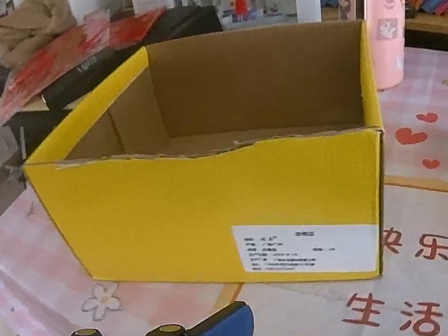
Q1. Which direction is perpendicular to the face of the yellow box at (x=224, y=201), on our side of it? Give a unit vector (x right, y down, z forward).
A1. [-0.23, 0.60, -0.77]

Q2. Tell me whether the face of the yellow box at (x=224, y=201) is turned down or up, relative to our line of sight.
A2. Down.

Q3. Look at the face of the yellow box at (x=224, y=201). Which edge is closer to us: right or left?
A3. Right.

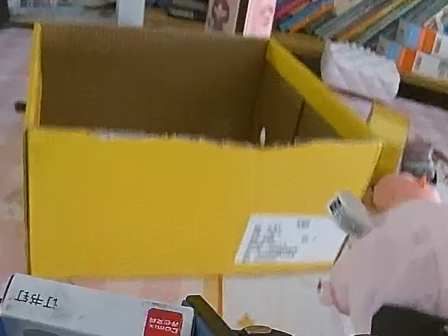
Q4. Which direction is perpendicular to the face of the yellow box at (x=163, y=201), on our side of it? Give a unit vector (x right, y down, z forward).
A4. [0.29, 0.55, -0.78]

